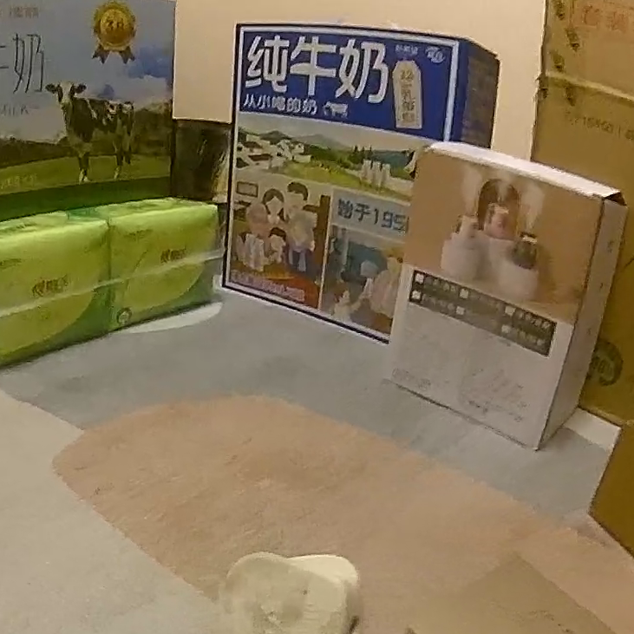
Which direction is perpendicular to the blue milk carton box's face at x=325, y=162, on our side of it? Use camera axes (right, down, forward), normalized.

(-0.53, 0.18, -0.83)

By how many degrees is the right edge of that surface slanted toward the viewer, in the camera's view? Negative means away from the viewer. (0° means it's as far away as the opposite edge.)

31

